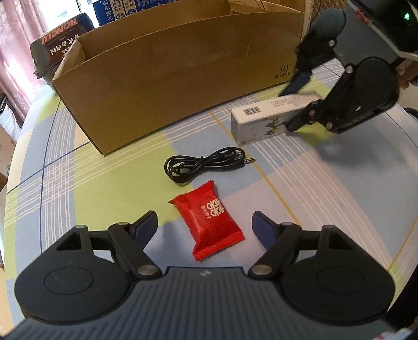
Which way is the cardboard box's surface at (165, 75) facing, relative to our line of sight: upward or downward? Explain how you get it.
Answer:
Normal (right, down, forward): x=0.44, y=0.74, z=-0.50
Result: down
